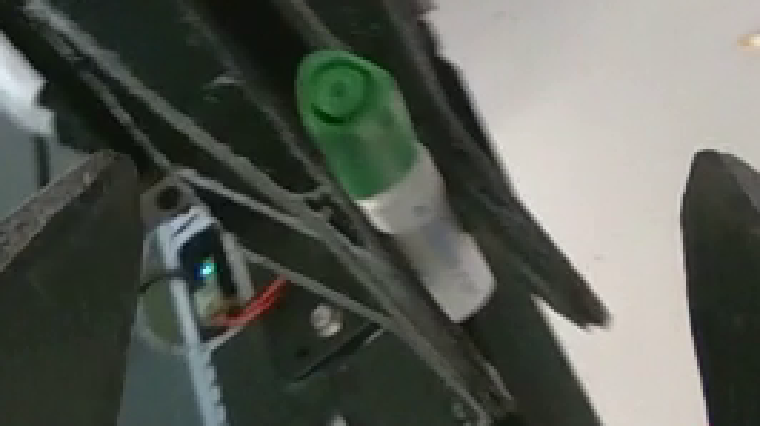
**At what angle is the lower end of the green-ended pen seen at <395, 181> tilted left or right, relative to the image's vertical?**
right by 32°

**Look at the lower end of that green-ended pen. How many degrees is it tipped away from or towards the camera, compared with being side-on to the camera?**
away by 54°

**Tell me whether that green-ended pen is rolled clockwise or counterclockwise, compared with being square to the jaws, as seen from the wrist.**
counterclockwise

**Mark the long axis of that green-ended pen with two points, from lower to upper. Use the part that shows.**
<477, 312> and <315, 52>

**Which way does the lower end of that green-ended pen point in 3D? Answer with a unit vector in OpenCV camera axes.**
[0.33, 0.49, 0.81]

